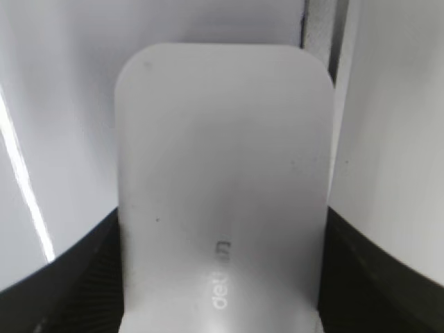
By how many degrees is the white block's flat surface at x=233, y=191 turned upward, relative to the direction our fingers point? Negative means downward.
15
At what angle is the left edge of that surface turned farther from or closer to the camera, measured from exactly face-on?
closer by 2 degrees
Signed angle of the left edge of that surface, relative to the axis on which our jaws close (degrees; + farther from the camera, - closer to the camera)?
1
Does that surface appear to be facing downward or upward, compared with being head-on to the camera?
down
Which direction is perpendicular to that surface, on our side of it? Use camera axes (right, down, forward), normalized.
[0.01, 0.19, -0.98]
